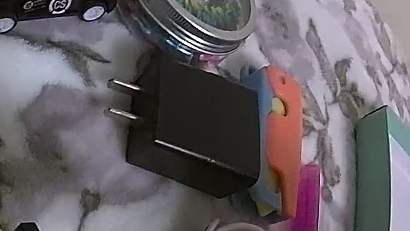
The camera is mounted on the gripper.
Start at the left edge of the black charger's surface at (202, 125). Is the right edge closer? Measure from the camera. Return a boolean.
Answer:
false
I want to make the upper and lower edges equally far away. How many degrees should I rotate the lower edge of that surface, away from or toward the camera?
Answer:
turn it 24 degrees away from the camera
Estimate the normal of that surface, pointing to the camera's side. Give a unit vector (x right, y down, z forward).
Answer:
x=0.53, y=-0.37, z=-0.76
